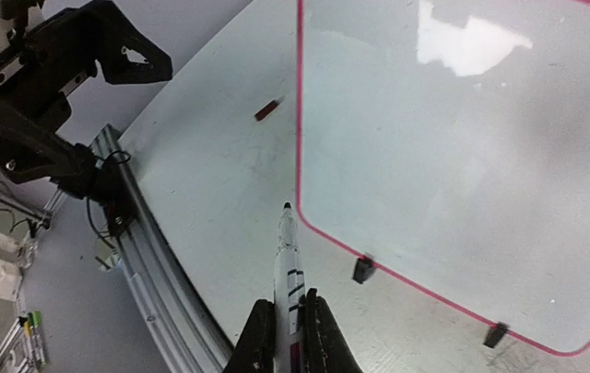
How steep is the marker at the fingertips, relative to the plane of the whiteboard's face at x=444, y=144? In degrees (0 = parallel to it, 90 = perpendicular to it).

48 degrees.

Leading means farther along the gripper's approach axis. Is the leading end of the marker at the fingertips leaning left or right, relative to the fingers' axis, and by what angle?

0 degrees.

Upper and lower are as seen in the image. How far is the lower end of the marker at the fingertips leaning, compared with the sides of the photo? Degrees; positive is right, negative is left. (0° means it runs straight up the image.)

0

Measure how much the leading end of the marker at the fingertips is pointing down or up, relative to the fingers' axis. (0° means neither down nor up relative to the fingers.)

0 degrees.

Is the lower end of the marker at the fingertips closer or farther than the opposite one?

Closer.

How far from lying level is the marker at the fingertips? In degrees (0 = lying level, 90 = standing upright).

30 degrees.

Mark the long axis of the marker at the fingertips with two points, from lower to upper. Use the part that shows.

x=288, y=372 and x=288, y=203

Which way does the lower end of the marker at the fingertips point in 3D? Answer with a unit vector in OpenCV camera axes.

(0.02, 0.54, -0.84)

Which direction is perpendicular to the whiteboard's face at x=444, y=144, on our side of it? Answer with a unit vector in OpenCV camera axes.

(-0.65, 0.45, -0.61)

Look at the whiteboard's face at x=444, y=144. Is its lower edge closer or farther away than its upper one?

Farther away.

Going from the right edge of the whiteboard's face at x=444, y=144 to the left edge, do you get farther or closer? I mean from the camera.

Farther.

